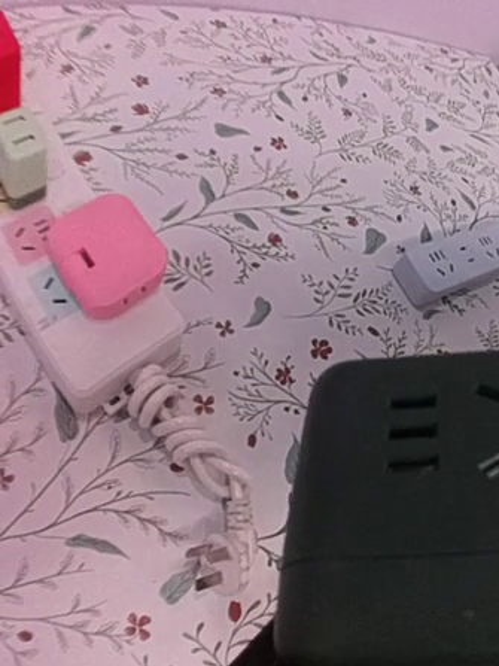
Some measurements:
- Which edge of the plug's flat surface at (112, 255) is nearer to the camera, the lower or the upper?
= The lower edge.
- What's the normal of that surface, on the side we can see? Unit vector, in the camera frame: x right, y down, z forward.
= [0.18, -0.37, -0.91]
